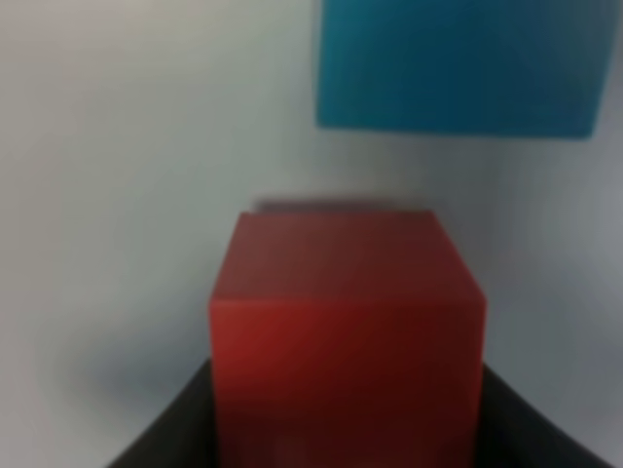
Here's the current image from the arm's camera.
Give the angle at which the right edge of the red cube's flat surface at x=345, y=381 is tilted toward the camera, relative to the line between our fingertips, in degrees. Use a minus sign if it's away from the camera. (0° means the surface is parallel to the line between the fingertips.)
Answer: 1
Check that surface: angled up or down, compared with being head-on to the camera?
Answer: down
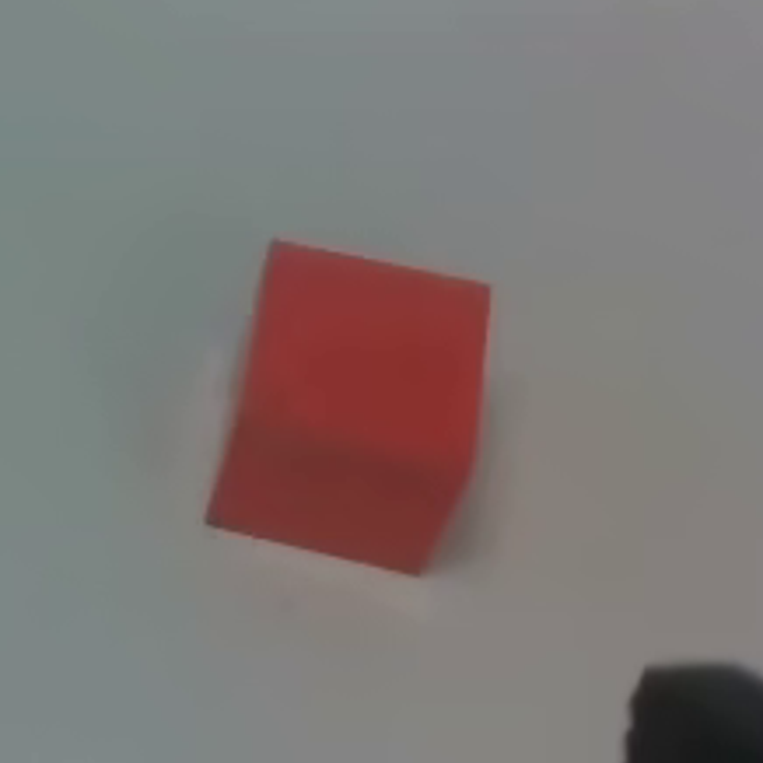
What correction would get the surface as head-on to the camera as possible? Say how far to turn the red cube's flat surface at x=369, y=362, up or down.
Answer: turn it 35 degrees down
